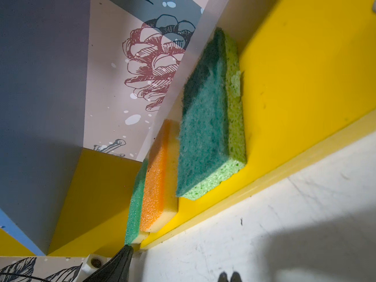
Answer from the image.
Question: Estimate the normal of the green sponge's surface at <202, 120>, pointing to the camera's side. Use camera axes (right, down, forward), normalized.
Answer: (-0.90, -0.27, -0.34)

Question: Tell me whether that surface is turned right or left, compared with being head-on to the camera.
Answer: Left

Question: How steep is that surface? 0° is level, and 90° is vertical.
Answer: 2 deg

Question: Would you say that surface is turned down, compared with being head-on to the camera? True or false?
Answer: False

